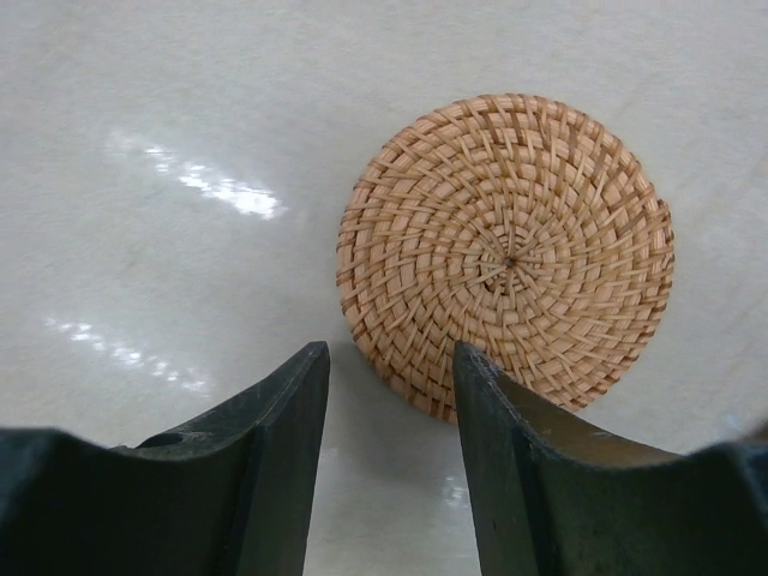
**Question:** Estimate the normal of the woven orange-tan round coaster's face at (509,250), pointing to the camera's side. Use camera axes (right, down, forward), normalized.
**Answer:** x=-0.04, y=0.02, z=-1.00

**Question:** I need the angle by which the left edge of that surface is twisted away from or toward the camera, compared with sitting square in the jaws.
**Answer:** Away by 1 degree.

